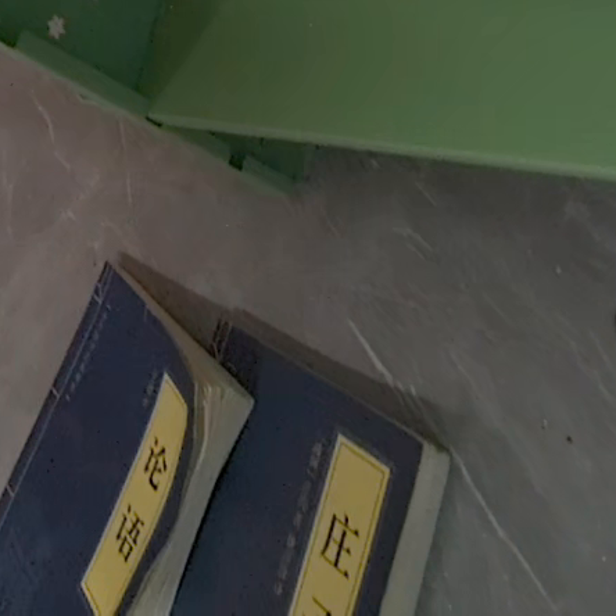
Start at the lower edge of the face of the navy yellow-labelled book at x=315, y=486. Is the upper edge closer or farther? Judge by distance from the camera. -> Farther
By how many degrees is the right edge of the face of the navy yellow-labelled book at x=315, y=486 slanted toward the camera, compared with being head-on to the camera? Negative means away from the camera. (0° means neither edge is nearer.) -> 41
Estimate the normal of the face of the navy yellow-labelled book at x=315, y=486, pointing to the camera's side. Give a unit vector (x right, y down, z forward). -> (-0.65, -0.23, -0.73)
